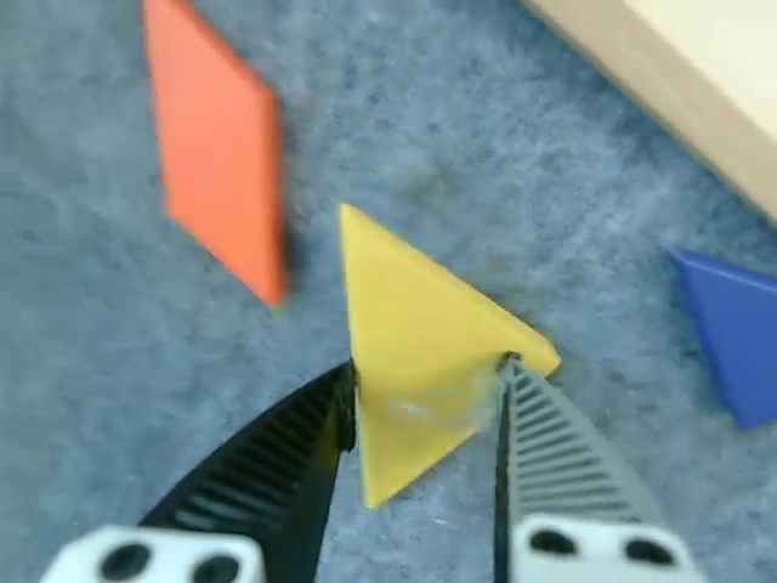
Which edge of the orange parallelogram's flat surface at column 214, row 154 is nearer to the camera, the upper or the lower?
upper
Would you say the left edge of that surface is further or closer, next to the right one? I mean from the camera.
further
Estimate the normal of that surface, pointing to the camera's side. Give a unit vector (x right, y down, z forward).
(-0.17, 0.38, -0.91)
